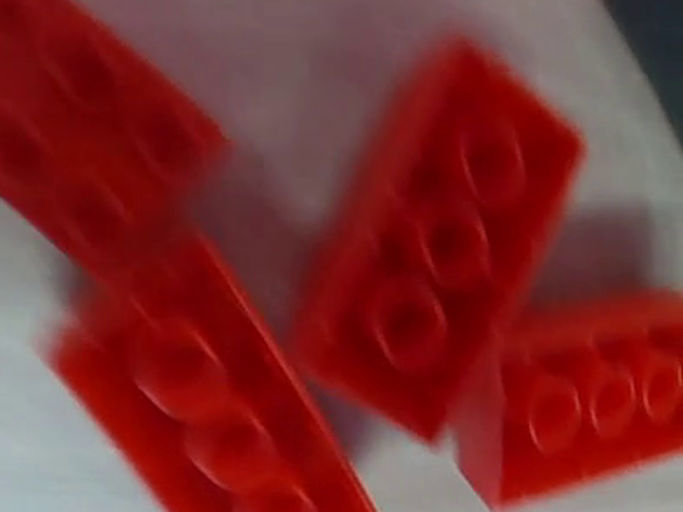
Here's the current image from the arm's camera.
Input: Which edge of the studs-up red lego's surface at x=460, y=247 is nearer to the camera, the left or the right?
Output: left
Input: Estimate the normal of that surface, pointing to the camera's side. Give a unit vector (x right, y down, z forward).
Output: [0.24, 0.15, -0.96]
